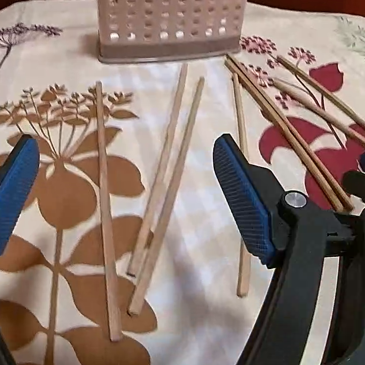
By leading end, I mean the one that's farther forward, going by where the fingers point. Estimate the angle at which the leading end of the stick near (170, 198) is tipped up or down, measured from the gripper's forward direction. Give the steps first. Ends: upper (200, 76); lower (131, 315)
Axis, lower to upper (right, down, forward): [0.18, -0.77, 0.61]
Fingers: [-0.17, -0.61, 0.77]
Result: 15 degrees up
